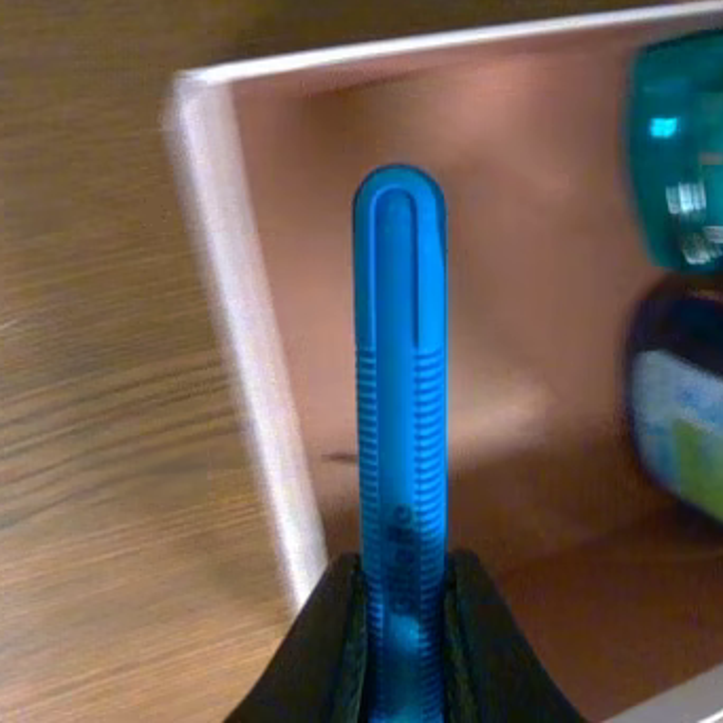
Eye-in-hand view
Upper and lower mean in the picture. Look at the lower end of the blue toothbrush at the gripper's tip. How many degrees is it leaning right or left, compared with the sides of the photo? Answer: 0°
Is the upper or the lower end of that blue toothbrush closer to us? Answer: upper
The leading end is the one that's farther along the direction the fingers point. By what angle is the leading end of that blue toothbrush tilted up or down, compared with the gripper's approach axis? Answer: up by 71°
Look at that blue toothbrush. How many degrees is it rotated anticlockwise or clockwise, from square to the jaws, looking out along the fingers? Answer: 0°
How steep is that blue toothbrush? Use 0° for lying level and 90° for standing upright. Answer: 7°
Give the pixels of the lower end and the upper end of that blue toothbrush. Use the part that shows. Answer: (403,722) and (403,165)
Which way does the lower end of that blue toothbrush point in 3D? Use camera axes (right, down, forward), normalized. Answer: (0.01, 0.99, 0.15)
